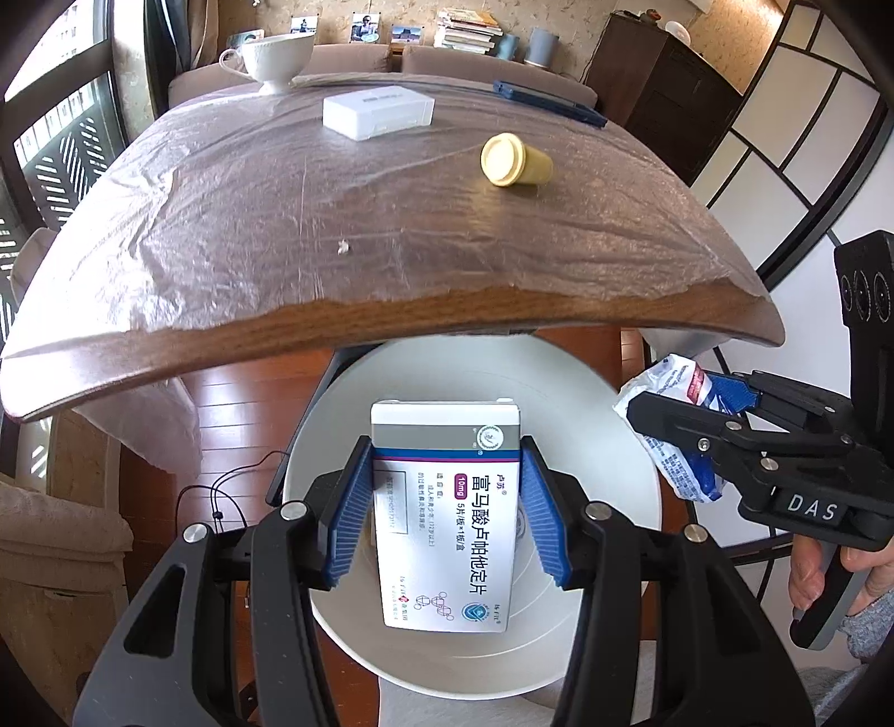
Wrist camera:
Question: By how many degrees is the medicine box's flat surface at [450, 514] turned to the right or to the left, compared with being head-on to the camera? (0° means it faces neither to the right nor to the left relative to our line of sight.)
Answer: to the left by 6 degrees

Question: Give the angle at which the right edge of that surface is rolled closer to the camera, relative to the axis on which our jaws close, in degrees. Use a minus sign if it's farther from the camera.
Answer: 7

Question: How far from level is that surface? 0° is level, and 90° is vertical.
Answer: 32 degrees

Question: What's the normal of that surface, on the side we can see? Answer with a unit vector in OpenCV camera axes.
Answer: (-0.10, -0.05, -0.99)

